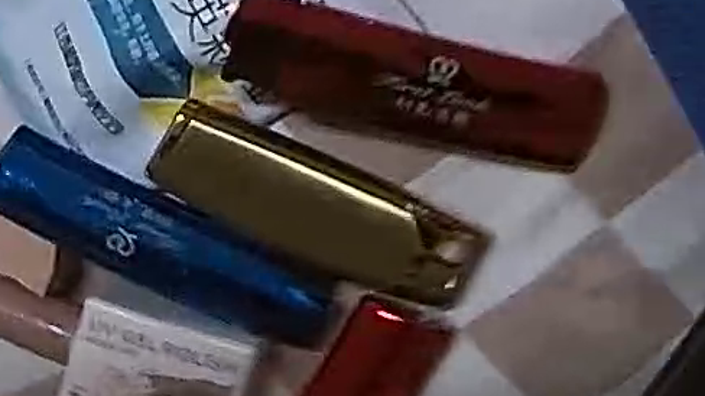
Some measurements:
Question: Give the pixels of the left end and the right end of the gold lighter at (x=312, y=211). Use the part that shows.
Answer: (x=159, y=130) and (x=469, y=279)

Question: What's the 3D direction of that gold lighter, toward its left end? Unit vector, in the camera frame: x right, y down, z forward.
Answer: x=-0.88, y=-0.47, z=-0.11

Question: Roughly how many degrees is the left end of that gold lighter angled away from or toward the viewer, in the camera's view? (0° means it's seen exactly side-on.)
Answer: 5 degrees toward.

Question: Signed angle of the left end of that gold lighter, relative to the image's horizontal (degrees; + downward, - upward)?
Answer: -26

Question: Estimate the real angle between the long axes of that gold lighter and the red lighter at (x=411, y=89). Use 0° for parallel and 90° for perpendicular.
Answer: 9 degrees.

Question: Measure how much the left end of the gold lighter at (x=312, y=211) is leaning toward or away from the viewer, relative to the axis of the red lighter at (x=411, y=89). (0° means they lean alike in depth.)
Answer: 0 degrees.

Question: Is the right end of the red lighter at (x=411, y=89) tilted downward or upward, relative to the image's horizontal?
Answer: Down.

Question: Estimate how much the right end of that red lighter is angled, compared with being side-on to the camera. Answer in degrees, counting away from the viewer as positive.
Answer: 8

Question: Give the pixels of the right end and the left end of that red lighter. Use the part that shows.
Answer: (x=599, y=134) and (x=225, y=29)

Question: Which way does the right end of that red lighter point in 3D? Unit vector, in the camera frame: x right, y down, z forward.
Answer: x=0.94, y=0.32, z=0.11

